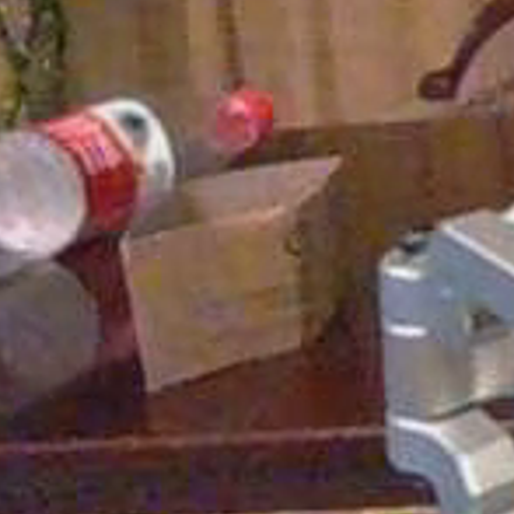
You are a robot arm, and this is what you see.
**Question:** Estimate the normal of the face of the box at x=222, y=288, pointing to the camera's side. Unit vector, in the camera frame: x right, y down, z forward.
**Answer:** x=0.18, y=0.33, z=-0.92

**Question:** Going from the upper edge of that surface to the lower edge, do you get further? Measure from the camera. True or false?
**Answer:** True.

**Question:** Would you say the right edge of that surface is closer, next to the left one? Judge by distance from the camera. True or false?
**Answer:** False.

